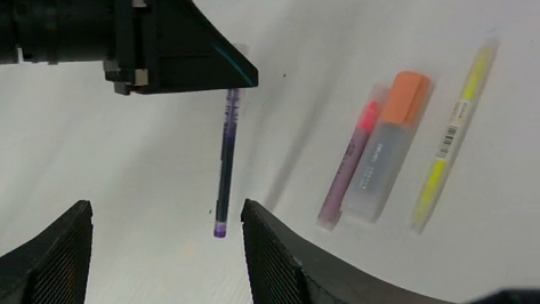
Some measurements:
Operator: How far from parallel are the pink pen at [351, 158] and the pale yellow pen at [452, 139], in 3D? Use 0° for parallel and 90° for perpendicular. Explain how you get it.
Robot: Ends: upper [381, 86]; lower [323, 227]
Axis, lower to upper (right, down, forward): [0.39, -0.89, 0.23]
Other ends: upper [492, 39]; lower [415, 231]
Other axis, lower to upper: [0.41, -0.89, 0.21]
Result: 1 deg
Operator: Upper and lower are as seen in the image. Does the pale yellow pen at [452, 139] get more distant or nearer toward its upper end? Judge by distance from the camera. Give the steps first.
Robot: Ends: upper [492, 39]; lower [415, 231]
Axis, lower to upper (right, down, forward): [0.41, -0.89, 0.21]
Result: more distant
